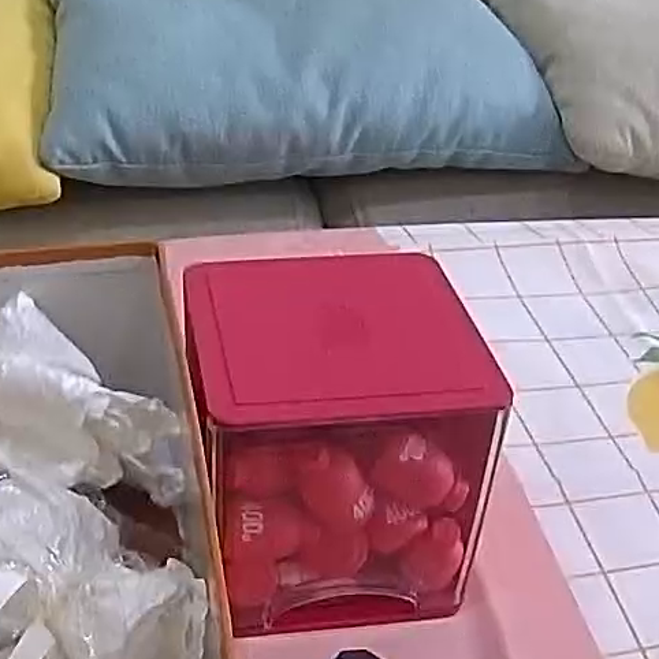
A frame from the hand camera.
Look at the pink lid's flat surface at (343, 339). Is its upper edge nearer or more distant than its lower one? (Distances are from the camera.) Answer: more distant
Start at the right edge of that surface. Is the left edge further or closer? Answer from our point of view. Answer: closer
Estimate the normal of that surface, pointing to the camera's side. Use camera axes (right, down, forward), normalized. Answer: [0.08, -0.84, -0.54]
